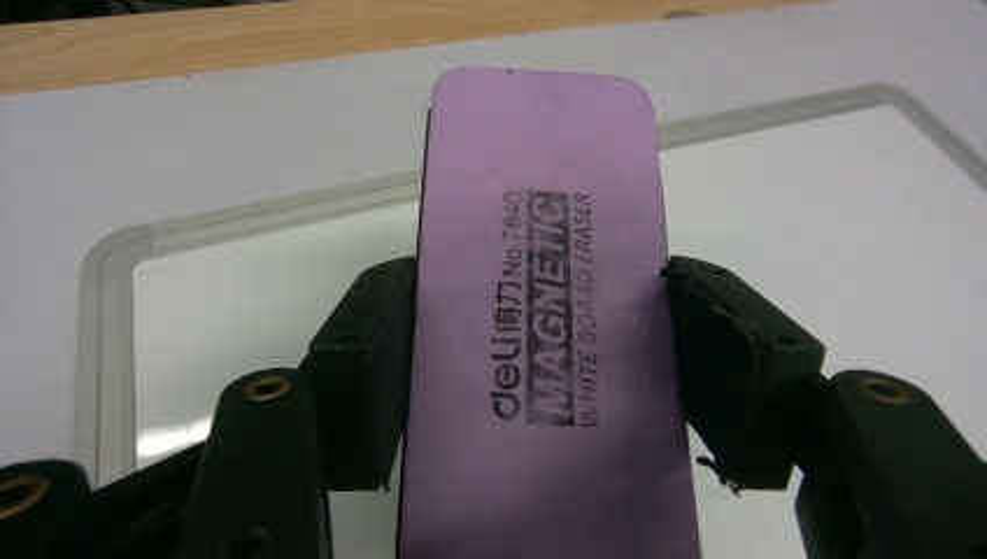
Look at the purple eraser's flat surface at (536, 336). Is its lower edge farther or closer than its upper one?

closer

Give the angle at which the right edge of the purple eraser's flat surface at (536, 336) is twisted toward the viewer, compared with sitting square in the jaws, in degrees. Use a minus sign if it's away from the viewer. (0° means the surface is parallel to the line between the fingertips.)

-3

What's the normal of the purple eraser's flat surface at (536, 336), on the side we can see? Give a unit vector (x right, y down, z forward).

(0.06, -0.35, -0.93)

